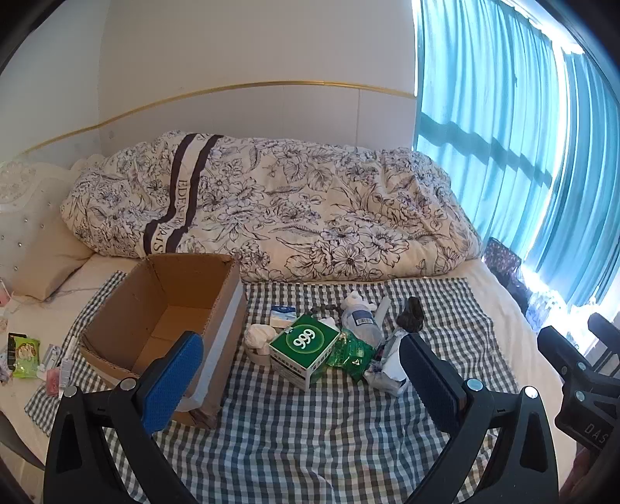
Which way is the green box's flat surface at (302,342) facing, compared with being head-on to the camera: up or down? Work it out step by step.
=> Normal (right, down, forward): (0.03, -0.86, -0.51)
Result: Up
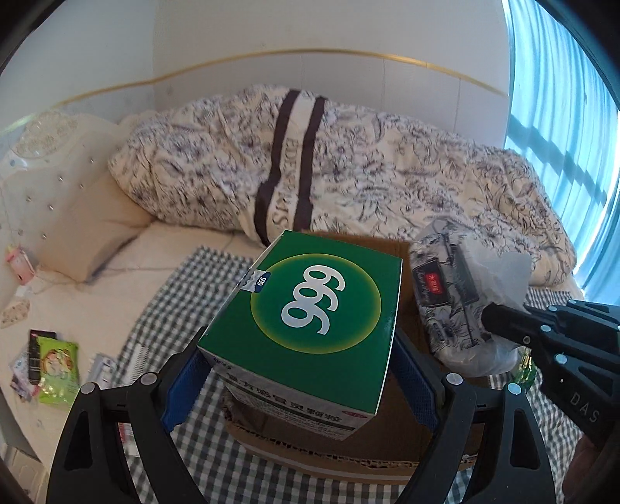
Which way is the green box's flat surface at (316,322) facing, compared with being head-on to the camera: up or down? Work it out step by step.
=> Normal (right, down, forward): (0.03, -0.78, -0.62)
Result: Up
